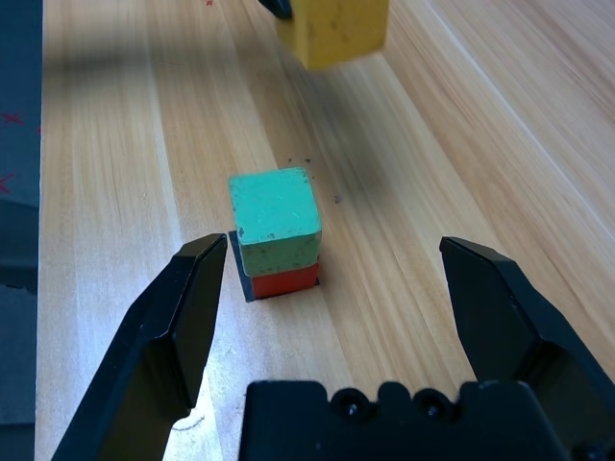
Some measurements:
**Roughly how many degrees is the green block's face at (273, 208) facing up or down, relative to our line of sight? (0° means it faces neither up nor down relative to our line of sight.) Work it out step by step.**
Normal (right, down, forward): x=0.07, y=-0.49, z=-0.87
Result: Up by 32°.

